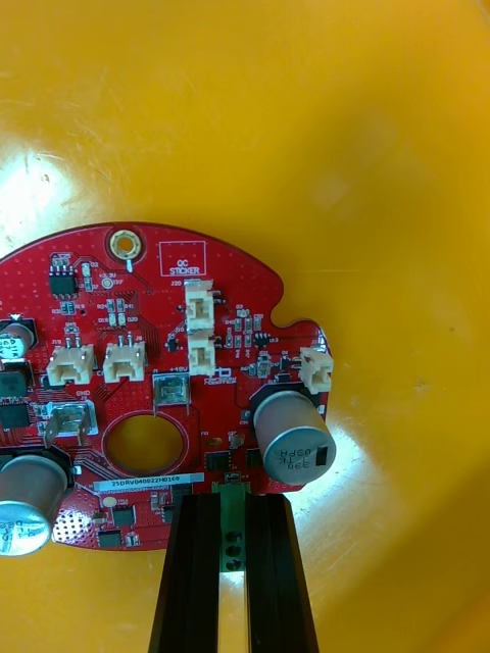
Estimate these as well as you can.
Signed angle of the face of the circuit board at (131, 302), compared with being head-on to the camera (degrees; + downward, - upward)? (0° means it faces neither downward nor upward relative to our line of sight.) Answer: 21
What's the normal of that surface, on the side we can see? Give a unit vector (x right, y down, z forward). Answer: [0.17, 0.40, -0.90]
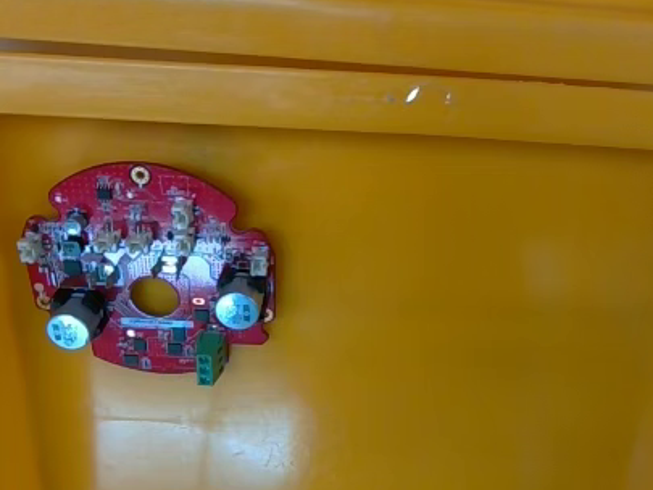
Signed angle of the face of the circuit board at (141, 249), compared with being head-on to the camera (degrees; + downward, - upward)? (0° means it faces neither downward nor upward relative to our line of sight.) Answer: 30
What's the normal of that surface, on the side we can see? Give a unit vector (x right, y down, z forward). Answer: [-0.03, 0.47, -0.88]
